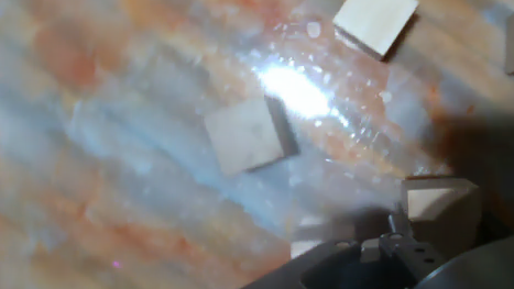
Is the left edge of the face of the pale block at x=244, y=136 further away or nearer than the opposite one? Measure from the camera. further away
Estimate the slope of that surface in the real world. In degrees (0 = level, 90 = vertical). 2°
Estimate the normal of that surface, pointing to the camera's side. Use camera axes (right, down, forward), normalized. [-0.21, 0.10, -0.97]
